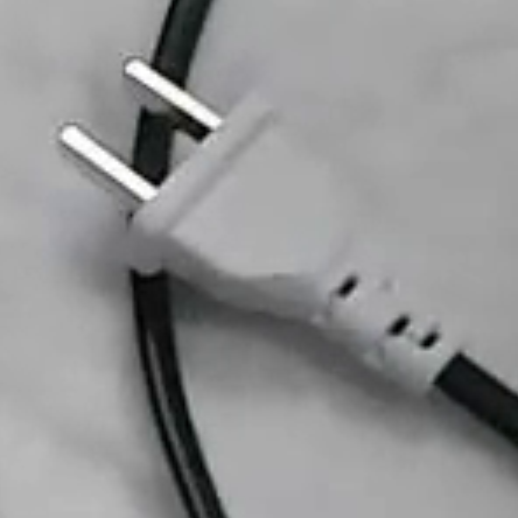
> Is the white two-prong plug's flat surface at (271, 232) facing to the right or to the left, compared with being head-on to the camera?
right
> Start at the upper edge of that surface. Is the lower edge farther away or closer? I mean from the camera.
closer
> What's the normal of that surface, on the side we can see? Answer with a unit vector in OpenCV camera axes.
x=0.22, y=-0.13, z=-0.97
